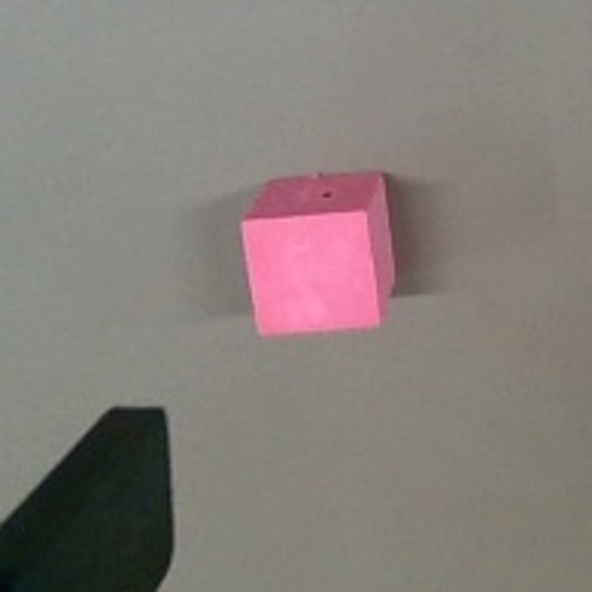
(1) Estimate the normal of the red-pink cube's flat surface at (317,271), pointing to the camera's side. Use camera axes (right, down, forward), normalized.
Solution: x=-0.19, y=0.40, z=-0.90
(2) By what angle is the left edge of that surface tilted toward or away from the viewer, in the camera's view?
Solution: 11° away.
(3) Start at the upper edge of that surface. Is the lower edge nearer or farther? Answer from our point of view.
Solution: Farther.
